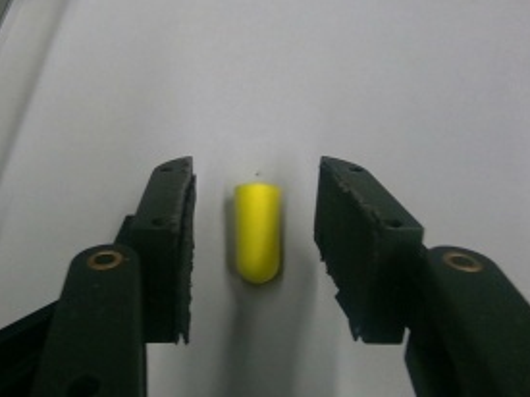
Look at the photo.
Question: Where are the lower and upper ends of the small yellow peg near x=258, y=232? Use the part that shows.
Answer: x=257, y=284 and x=259, y=182

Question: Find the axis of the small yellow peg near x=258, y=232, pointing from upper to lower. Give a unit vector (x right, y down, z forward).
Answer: x=-0.02, y=0.99, z=-0.11

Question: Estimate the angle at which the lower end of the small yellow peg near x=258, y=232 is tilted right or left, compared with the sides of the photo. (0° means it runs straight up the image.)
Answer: Left by 1 degree.

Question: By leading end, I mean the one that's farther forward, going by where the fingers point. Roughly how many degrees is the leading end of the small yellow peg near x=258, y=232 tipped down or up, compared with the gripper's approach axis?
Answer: Up by 62 degrees.

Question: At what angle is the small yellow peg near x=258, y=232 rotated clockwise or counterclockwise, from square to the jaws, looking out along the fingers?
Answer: Clockwise by 2 degrees.

